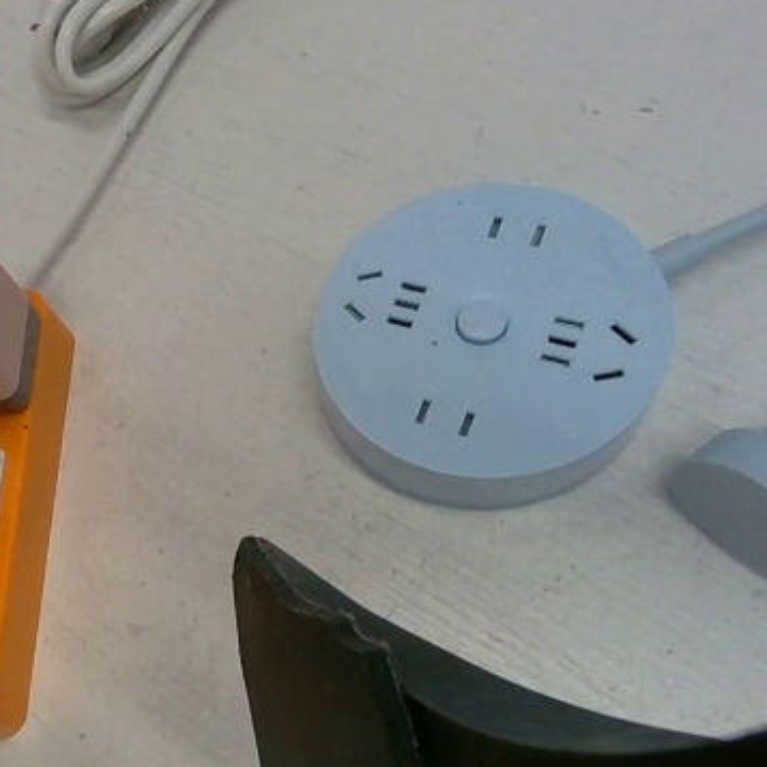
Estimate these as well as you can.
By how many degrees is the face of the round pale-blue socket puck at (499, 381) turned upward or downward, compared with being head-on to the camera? Up by 24 degrees
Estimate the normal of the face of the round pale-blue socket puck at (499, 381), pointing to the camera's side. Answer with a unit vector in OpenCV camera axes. x=-0.02, y=-0.41, z=-0.91
